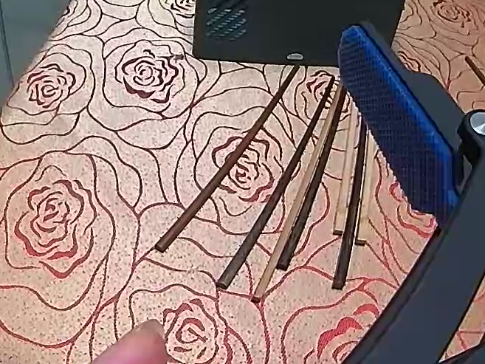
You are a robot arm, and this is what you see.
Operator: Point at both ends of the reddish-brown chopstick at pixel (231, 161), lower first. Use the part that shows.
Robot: (157, 250) and (297, 65)
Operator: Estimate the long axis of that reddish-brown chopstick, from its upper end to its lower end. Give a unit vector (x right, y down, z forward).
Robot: x=-0.42, y=0.66, z=-0.62
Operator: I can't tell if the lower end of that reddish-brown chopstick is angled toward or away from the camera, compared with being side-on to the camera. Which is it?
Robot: toward
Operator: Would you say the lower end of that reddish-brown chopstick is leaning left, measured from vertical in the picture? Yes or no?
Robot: yes
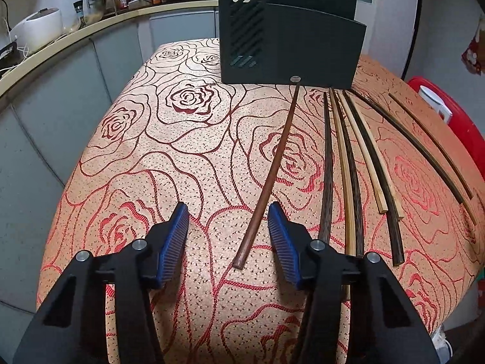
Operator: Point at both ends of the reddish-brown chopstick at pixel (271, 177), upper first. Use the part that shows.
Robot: (298, 83) and (236, 269)
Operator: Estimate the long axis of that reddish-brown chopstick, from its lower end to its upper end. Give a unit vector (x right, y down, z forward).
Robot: x=0.34, y=-0.74, z=0.58
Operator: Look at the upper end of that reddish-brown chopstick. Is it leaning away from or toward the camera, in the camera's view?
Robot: away
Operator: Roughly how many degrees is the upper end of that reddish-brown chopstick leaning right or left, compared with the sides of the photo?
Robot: 19° right
